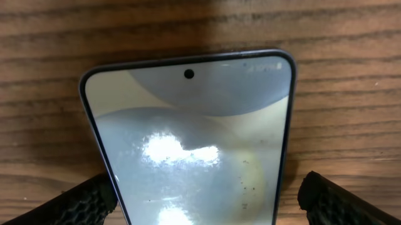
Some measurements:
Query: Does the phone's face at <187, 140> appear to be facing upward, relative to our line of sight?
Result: Nope.
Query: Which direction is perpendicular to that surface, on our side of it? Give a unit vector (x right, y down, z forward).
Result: x=0.06, y=0.41, z=-0.91
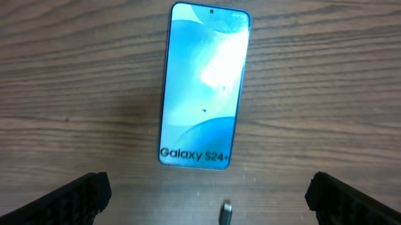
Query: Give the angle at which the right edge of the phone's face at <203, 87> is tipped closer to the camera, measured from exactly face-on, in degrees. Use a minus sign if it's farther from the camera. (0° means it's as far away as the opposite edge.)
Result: -5
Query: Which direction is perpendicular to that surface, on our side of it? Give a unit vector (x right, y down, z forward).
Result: x=0.07, y=0.18, z=-0.98
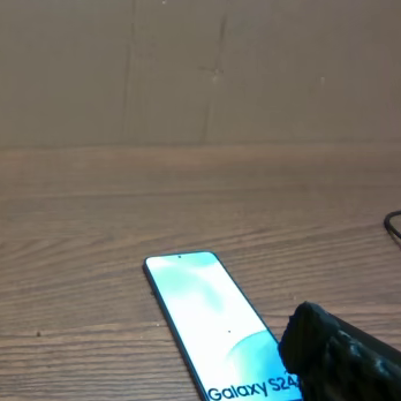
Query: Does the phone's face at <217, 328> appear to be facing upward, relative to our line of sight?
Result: Yep.
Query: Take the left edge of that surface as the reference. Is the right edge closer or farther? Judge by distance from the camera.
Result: Farther.
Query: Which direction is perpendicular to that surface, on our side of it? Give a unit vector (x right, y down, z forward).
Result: x=0.16, y=-0.85, z=-0.50
